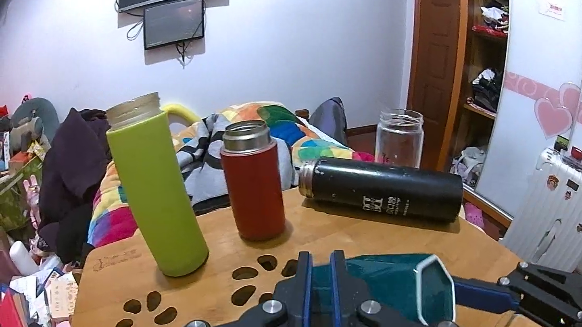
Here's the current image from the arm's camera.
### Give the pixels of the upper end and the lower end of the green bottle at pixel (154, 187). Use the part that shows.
(135, 98) and (188, 273)

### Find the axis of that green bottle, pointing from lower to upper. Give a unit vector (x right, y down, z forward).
(-0.06, -0.93, -0.36)

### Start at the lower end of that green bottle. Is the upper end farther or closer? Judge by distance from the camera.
closer

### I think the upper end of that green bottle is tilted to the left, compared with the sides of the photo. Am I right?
yes

